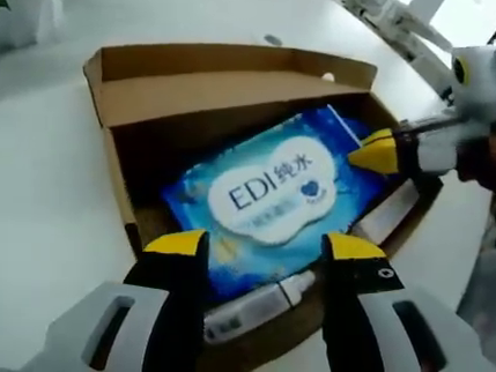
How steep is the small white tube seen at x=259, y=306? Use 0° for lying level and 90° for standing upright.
2°.

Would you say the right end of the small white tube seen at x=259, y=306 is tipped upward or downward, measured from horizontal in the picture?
Up.

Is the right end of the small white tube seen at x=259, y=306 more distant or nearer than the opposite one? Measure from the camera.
More distant.

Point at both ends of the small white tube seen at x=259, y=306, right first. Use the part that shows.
x=316, y=275 and x=199, y=331

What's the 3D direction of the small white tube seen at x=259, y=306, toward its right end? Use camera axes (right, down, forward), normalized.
[0.85, -0.22, 0.48]

